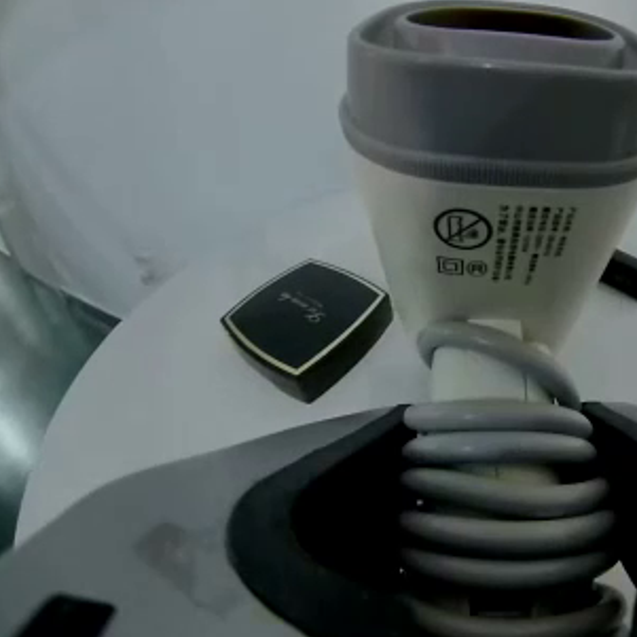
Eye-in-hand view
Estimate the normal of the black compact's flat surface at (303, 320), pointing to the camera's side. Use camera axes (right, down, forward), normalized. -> x=-0.22, y=-0.66, z=-0.72
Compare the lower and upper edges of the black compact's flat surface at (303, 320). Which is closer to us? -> Lower
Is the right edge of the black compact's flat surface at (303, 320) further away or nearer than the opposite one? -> Nearer
